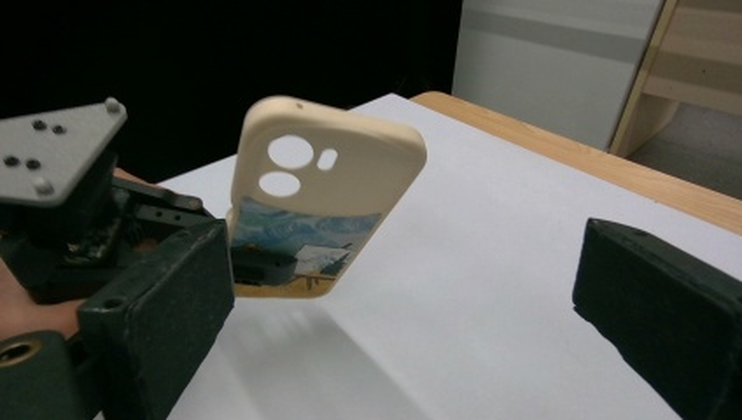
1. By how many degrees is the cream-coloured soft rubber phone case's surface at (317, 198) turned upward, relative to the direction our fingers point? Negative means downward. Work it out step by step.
Normal (right, down, forward): x=0.13, y=0.80, z=-0.59
Fingers: x=-0.01, y=-0.31, z=0.95
Result: -36
